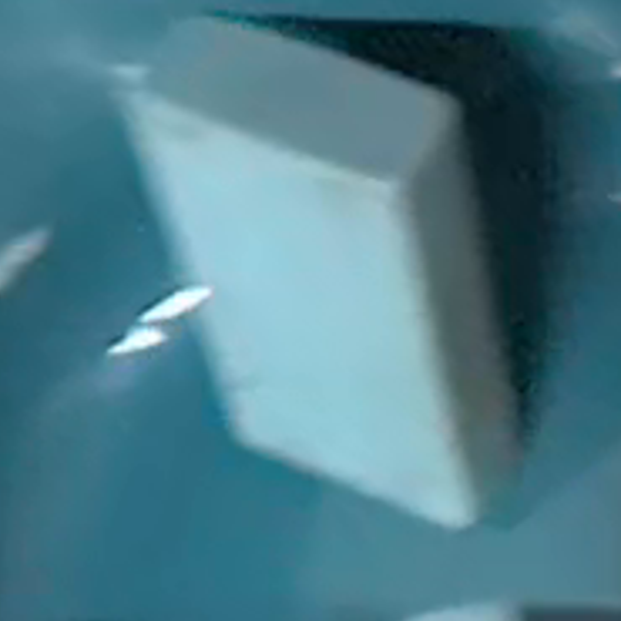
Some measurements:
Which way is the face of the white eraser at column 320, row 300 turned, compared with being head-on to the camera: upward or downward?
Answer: Downward.
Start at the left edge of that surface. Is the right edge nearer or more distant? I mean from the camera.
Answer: Nearer.
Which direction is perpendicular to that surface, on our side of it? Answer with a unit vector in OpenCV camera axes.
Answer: (-0.54, 0.69, -0.48)
